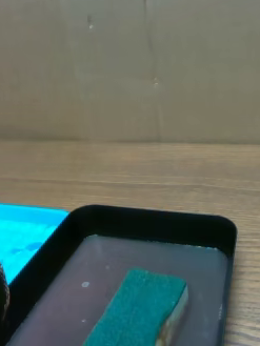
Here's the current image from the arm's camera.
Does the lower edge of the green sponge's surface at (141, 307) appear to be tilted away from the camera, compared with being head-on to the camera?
No
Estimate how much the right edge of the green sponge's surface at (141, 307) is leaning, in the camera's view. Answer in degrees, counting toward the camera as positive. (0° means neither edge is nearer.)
7
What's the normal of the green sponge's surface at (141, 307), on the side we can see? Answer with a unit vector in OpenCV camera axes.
x=-0.09, y=-0.88, z=-0.47
